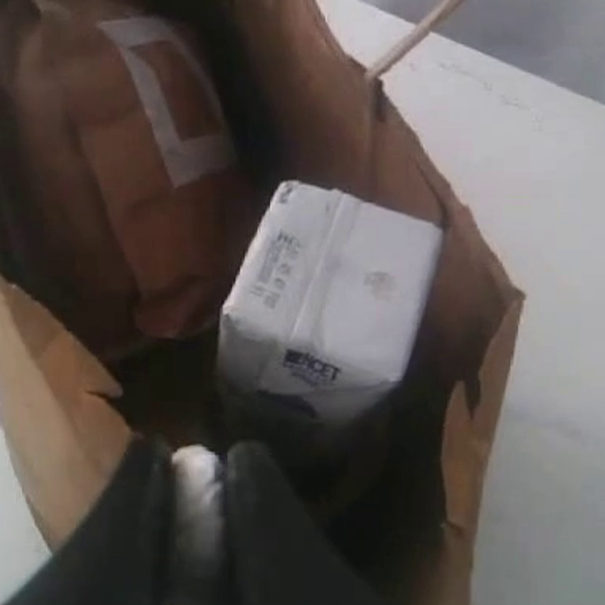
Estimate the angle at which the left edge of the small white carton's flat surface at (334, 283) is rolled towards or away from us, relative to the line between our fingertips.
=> Away from us by 3 degrees.
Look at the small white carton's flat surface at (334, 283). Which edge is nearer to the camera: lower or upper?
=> The lower edge.
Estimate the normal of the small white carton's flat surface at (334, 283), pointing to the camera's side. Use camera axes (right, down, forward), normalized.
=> [0.09, -0.49, -0.87]
